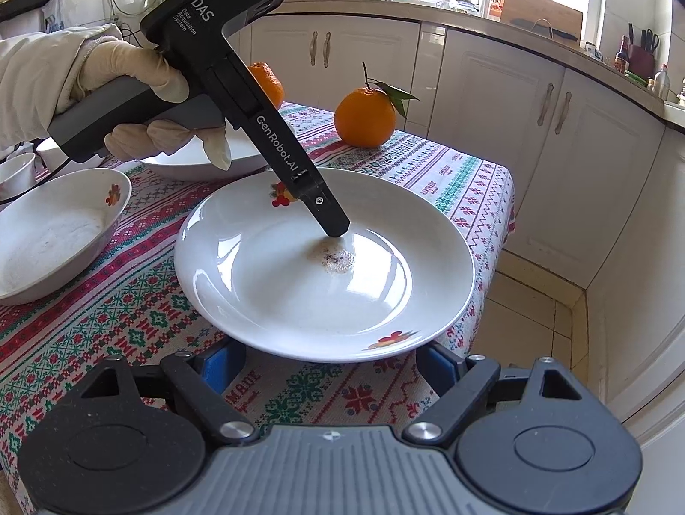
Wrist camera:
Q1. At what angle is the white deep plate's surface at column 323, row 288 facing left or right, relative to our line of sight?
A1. Right by 4°.

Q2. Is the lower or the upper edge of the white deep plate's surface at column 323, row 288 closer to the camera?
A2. The lower edge.

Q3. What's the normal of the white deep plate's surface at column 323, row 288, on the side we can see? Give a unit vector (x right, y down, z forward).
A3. x=0.09, y=-0.73, z=-0.68

